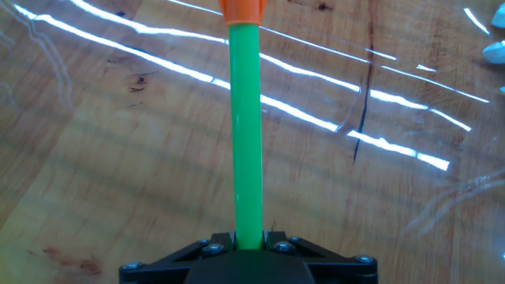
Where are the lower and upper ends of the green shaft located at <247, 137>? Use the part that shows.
<251, 249> and <242, 24>
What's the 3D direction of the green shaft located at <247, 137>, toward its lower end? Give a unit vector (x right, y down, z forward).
[0.04, 0.99, 0.09]
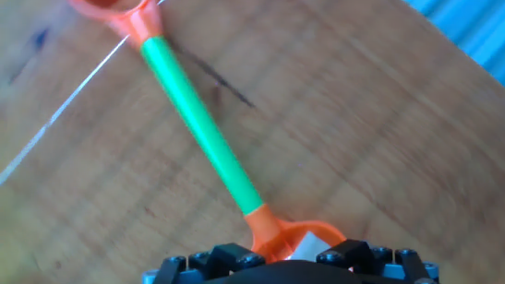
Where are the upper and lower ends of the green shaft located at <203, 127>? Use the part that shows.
<148, 39> and <254, 210>
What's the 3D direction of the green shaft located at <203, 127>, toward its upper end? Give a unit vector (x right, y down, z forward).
[-0.53, -0.85, 0.07]
